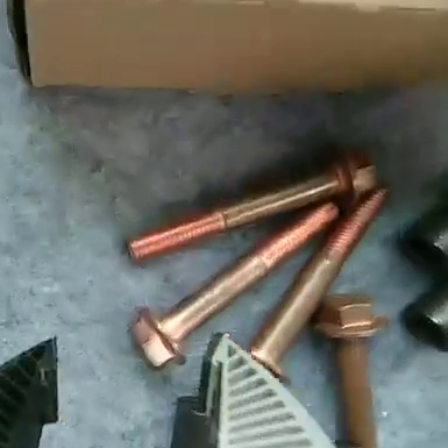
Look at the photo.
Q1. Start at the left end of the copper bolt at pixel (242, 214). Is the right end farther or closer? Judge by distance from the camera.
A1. Farther.

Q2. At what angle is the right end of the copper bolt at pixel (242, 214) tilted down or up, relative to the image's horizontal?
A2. Up by 18 degrees.

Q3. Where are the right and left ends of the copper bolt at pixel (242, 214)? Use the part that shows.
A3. (374, 171) and (128, 251)

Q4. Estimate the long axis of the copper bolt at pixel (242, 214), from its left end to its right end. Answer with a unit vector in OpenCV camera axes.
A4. [0.92, -0.30, 0.24]

